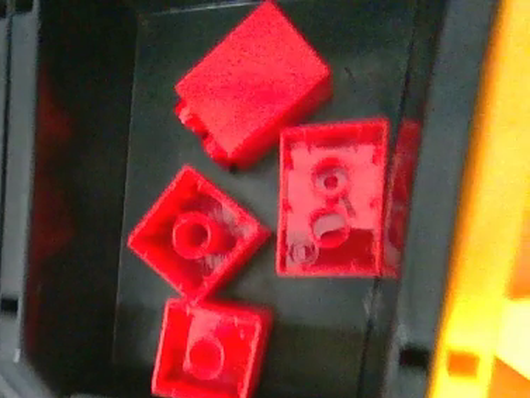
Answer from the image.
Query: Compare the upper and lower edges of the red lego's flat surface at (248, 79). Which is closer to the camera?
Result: the lower edge
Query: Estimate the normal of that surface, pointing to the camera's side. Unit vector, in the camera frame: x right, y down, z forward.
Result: [-0.12, -0.10, -0.99]
